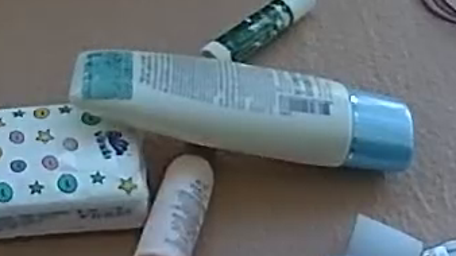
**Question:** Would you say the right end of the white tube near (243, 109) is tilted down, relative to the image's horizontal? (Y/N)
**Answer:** Y

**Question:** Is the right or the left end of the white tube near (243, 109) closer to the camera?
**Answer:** Left

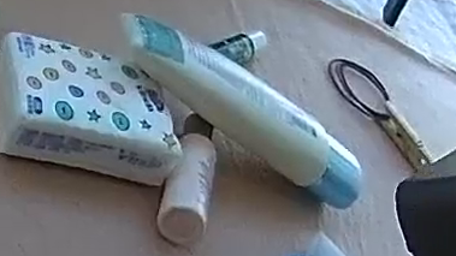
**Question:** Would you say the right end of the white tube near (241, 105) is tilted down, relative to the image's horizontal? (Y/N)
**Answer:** Y

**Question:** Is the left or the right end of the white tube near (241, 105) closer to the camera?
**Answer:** Left

